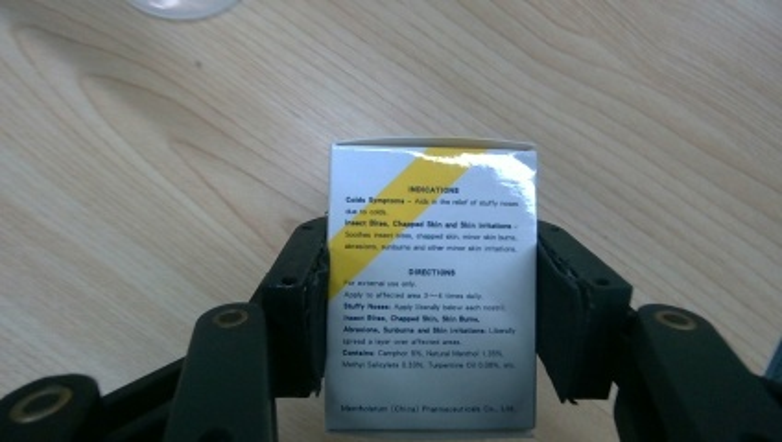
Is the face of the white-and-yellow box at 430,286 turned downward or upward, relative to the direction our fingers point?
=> Up.
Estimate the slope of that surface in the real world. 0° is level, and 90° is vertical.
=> 6°.
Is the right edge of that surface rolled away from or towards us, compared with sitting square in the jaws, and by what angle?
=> 0°.
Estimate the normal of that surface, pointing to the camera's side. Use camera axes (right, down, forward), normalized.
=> x=0.01, y=-0.06, z=-1.00
